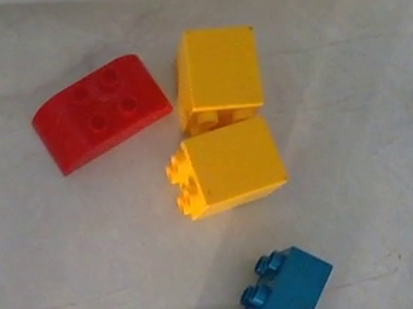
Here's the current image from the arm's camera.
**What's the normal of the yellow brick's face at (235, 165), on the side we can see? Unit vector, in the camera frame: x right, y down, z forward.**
[0.21, -0.29, -0.93]

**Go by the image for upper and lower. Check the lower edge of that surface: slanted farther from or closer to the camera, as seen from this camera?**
Closer to the camera.

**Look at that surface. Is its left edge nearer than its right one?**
Yes.

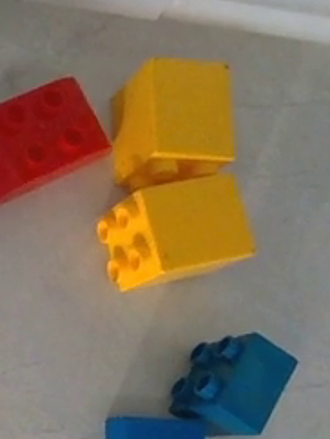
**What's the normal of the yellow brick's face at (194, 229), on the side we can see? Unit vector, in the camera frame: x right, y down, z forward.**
[0.48, -0.28, -0.83]

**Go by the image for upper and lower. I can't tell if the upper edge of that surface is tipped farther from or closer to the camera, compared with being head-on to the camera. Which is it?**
Farther from the camera.

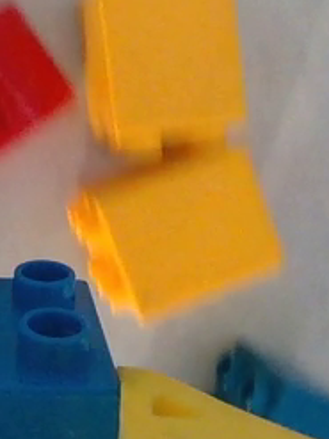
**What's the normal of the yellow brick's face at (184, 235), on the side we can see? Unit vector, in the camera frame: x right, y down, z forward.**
[0.28, 0.17, -0.94]

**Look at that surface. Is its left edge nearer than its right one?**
Yes.

